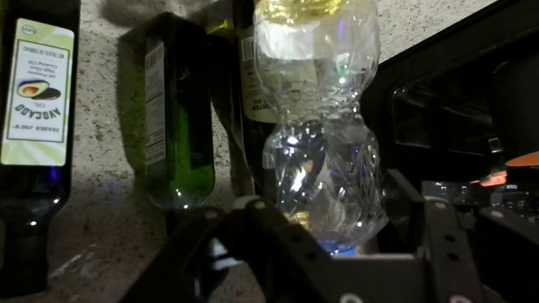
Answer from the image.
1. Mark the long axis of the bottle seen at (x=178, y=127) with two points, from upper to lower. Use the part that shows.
(x=175, y=13) and (x=182, y=233)
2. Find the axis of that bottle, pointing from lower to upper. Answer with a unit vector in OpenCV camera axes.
(-0.08, -0.98, 0.18)
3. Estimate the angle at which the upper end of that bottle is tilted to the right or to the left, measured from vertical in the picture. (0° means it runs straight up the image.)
To the left by 2°.
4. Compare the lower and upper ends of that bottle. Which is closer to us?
The lower end.
